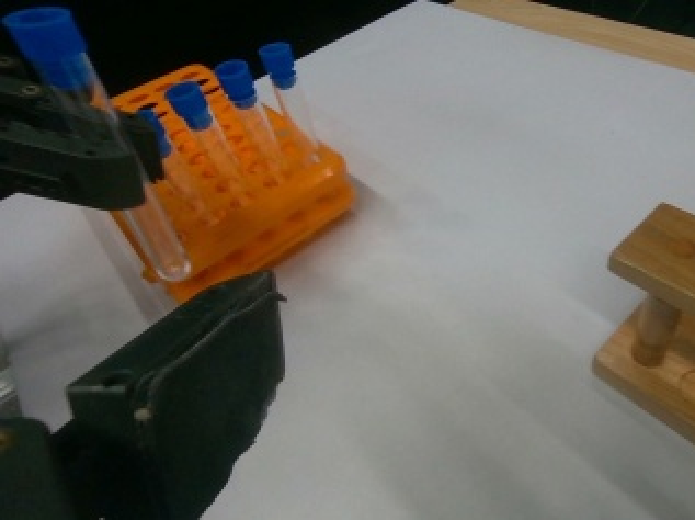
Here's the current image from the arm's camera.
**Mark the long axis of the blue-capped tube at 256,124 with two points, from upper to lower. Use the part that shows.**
226,61 and 283,181

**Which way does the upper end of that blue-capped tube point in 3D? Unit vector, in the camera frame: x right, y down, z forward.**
[-0.22, -0.56, -0.80]

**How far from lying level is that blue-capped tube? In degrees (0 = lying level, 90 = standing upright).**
80 degrees

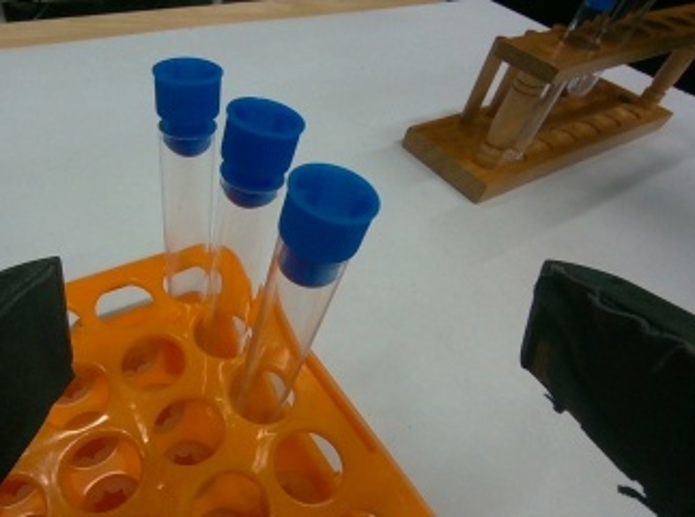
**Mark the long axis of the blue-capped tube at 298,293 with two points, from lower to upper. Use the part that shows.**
249,419 and 345,169

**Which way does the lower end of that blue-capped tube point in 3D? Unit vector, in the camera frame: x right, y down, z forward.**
[-0.31, 0.67, 0.67]

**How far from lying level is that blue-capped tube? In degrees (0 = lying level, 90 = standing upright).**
87 degrees

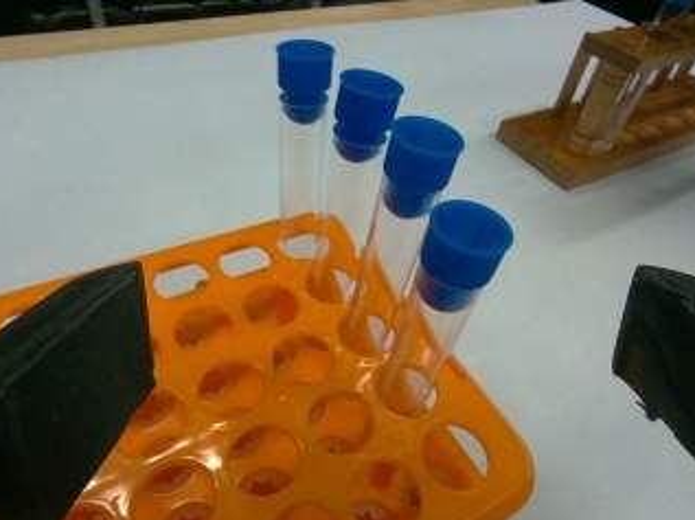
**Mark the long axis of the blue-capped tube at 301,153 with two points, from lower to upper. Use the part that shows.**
296,257 and 306,39

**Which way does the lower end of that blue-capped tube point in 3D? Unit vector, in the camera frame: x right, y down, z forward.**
[-0.10, 0.74, 0.66]

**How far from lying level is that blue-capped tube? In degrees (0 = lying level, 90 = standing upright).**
86 degrees

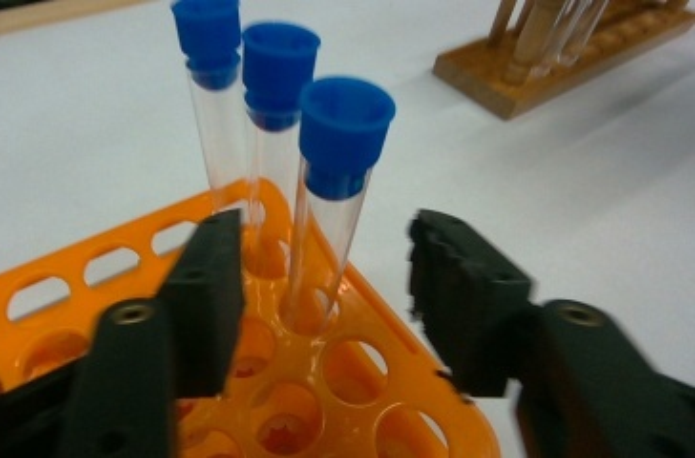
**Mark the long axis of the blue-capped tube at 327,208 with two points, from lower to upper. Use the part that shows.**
304,334 and 351,78

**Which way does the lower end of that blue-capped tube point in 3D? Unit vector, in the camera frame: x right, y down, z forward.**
[-0.16, 0.64, 0.75]

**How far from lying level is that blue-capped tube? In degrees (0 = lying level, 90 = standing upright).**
88 degrees

